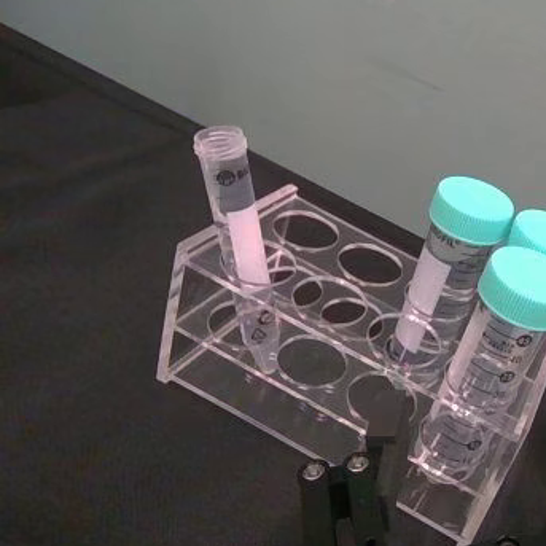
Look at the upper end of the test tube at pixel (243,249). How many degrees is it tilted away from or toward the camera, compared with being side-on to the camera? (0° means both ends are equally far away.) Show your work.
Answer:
Ends: upper (220,126); lower (267,373)
Axis, lower to upper (right, down, forward): [-0.15, -0.81, -0.57]
Result: 33 degrees toward
